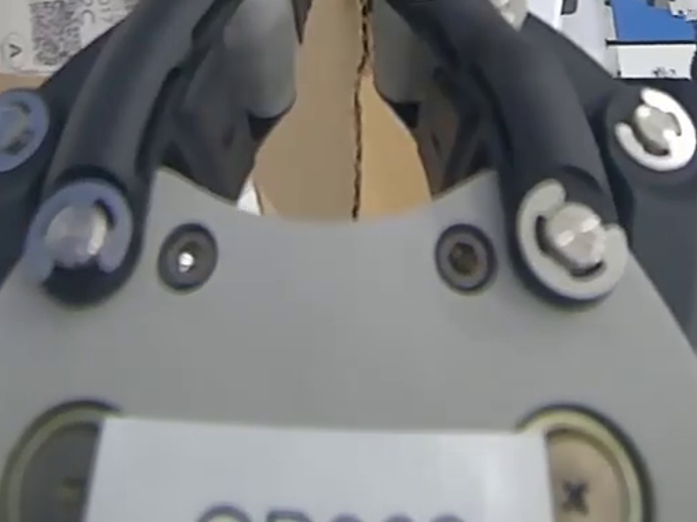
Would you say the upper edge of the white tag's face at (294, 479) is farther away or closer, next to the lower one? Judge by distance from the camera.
Farther away.
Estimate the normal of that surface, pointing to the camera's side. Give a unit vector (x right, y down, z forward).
x=0.04, y=-0.38, z=-0.92
